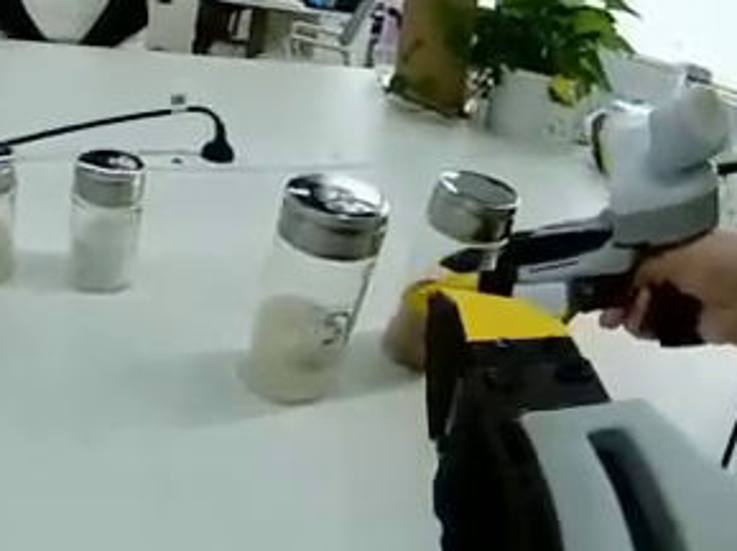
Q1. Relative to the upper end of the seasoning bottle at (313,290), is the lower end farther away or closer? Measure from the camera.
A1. Farther away

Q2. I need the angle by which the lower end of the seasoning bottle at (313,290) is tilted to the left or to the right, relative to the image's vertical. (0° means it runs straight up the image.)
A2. 14 degrees left

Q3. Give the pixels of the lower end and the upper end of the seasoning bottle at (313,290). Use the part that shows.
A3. (281,402) and (339,175)

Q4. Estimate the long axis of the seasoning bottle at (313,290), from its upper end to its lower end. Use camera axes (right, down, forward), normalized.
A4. [-0.22, 0.86, 0.46]

